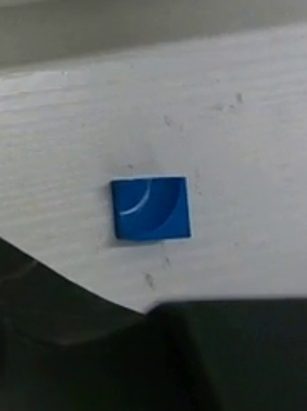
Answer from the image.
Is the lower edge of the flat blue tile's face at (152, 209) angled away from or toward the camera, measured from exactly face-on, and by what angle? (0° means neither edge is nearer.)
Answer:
toward the camera by 3 degrees
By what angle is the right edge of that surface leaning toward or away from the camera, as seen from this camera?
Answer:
away from the camera by 8 degrees
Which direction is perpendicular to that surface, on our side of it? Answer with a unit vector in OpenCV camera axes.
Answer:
x=0.14, y=-0.06, z=-0.99
